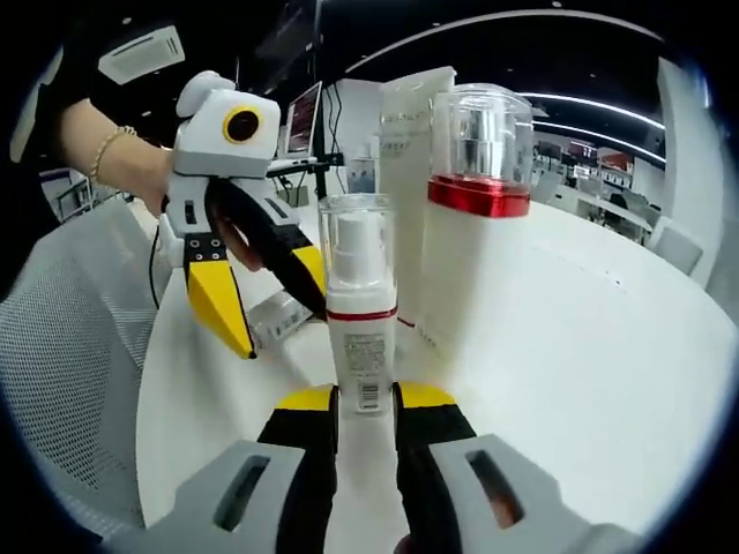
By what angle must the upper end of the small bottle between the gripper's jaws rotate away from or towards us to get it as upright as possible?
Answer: turn it towards us by 8 degrees
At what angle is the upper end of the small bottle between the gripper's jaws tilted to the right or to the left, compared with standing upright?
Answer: to the left by 1 degree
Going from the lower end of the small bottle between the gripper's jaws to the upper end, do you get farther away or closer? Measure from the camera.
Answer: closer
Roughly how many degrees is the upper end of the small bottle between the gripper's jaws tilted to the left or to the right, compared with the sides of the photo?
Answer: to the left by 4 degrees
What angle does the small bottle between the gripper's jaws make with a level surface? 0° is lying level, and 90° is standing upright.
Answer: 82 degrees
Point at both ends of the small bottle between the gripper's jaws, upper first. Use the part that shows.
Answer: (354, 194) and (370, 414)
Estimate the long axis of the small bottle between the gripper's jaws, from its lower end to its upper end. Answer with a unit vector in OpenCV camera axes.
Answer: x=-0.06, y=-0.94, z=-0.35
